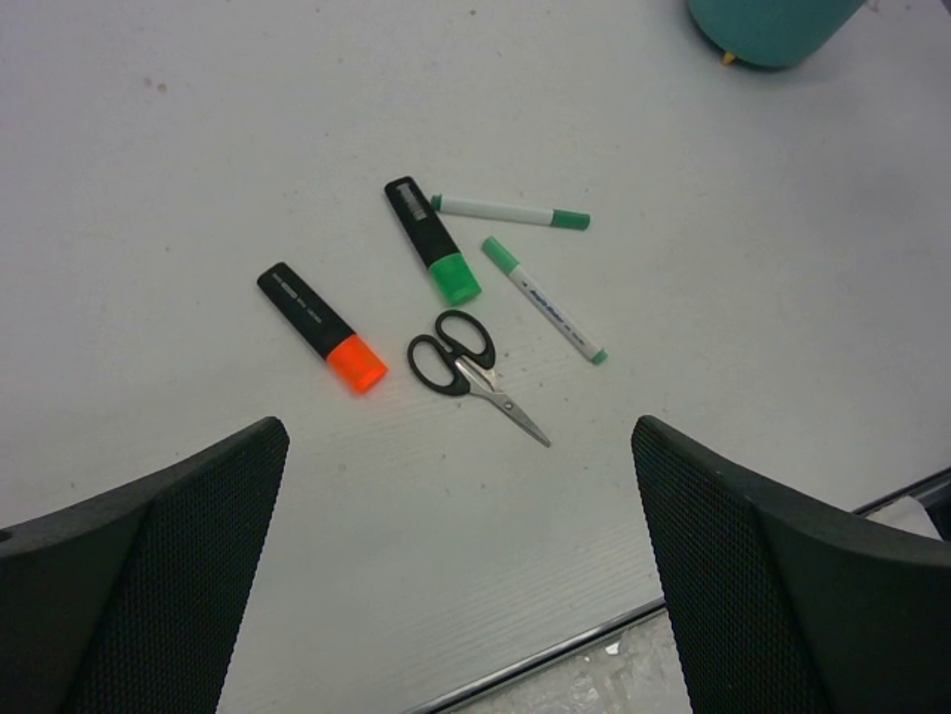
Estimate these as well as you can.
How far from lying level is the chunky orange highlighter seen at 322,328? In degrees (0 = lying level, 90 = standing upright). 2°
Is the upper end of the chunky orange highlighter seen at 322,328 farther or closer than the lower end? farther
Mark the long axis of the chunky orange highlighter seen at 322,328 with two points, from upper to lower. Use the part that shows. 266,270 and 374,383
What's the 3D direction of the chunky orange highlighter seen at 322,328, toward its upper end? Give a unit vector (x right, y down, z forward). (-0.70, -0.70, 0.14)
